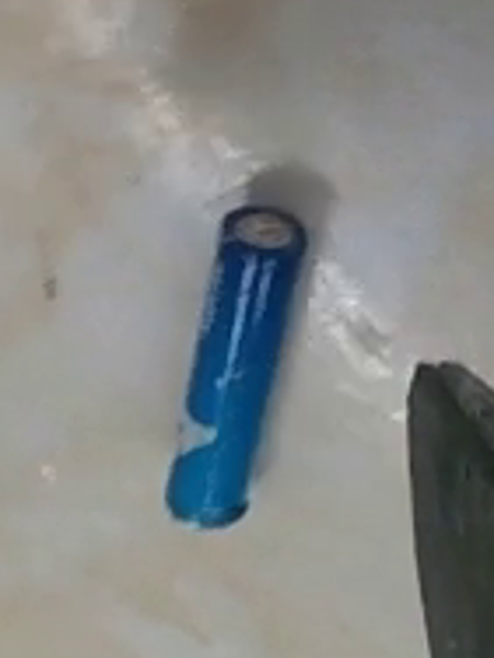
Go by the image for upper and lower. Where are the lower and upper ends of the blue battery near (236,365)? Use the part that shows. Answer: (199,527) and (272,207)
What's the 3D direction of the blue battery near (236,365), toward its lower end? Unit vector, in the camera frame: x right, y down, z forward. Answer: [-0.20, 0.86, 0.48]
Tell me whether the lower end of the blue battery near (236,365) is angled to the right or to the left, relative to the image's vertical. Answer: left
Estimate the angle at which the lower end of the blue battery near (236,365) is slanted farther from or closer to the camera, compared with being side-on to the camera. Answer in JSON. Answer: {"direction": "farther", "degrees": 30}
